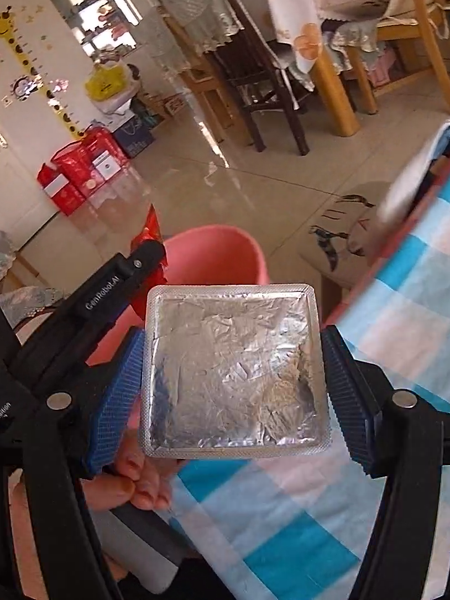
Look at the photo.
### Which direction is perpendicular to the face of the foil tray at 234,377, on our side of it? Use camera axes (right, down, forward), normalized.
(-0.01, -0.41, -0.91)

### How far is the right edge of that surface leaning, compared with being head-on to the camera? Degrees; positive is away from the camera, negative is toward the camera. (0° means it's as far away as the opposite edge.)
1

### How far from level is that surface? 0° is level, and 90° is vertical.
32°.

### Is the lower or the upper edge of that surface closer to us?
The lower edge.

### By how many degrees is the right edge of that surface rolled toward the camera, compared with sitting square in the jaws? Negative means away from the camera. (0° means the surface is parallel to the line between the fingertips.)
-1

